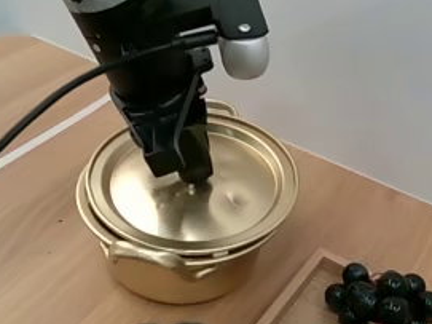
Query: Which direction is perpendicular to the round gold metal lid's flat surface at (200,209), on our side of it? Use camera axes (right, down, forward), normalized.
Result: x=0.06, y=-0.81, z=-0.59
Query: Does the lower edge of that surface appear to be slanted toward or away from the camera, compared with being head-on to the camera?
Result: toward
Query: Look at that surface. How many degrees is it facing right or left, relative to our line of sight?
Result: right by 4°
